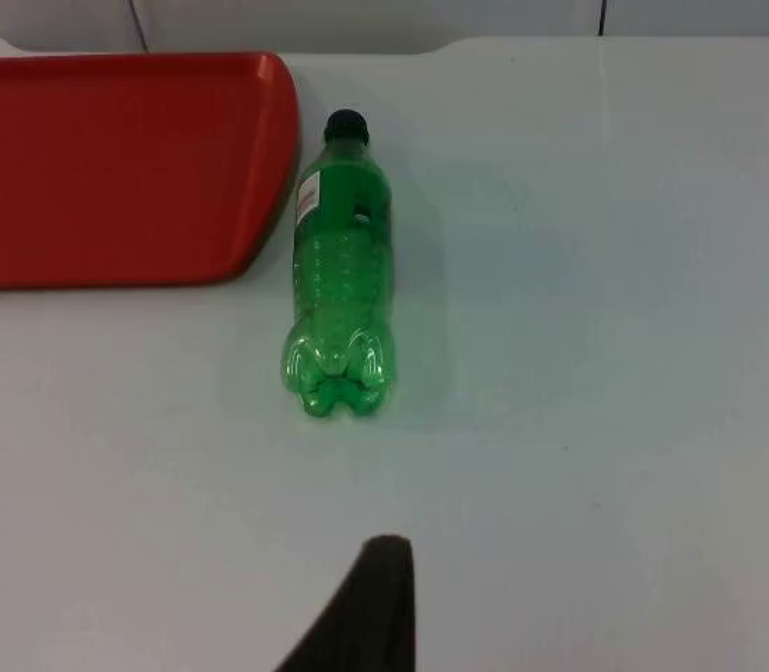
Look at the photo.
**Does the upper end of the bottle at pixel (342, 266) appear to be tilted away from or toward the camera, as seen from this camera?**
away from the camera

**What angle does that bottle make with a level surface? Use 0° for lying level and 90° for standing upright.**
7 degrees

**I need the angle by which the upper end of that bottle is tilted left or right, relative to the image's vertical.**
2 degrees right

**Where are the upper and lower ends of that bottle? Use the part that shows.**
(346, 109) and (337, 417)

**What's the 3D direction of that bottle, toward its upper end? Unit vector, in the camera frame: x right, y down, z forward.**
[0.00, -0.83, 0.56]

